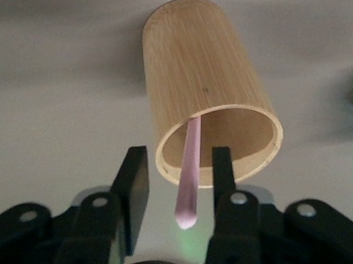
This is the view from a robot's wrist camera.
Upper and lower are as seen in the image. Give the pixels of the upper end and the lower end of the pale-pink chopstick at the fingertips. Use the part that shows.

195,115 and 183,229

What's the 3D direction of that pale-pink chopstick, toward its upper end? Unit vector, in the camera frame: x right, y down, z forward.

[0.09, -0.44, 0.89]

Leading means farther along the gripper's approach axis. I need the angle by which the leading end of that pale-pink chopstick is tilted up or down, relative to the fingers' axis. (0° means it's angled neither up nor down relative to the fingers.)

Up by 4°.

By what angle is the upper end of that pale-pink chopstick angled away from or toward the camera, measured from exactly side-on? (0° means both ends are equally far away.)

Away by 60°.

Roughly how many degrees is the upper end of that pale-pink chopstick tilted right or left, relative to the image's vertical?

Right by 6°.

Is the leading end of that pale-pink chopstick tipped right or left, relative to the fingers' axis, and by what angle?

Right by 2°.

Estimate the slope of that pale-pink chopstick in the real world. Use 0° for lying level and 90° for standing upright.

64°.

